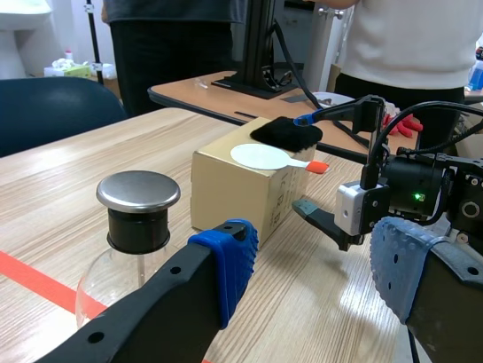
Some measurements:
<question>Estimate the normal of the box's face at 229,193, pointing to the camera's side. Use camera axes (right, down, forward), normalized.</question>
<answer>[-0.45, 0.36, -0.82]</answer>
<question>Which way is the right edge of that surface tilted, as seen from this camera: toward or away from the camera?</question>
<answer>Toward the camera.</answer>
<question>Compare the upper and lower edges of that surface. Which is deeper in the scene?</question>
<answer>The lower edge.</answer>
